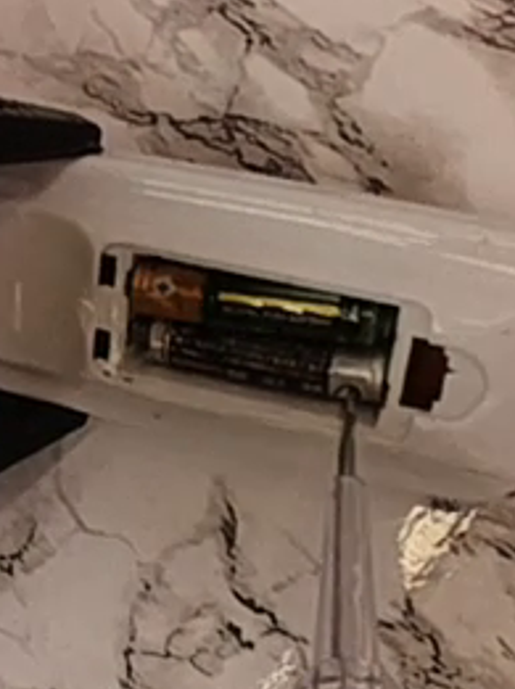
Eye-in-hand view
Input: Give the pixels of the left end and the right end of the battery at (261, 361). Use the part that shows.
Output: (136, 340) and (387, 381)
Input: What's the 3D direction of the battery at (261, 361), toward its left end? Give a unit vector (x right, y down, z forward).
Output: x=-0.97, y=-0.16, z=0.20
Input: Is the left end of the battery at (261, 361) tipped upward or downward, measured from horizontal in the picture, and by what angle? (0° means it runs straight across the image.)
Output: 9° upward
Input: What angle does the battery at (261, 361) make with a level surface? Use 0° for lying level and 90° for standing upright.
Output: 3°
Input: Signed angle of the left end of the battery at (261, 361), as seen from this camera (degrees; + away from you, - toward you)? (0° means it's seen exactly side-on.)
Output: 11
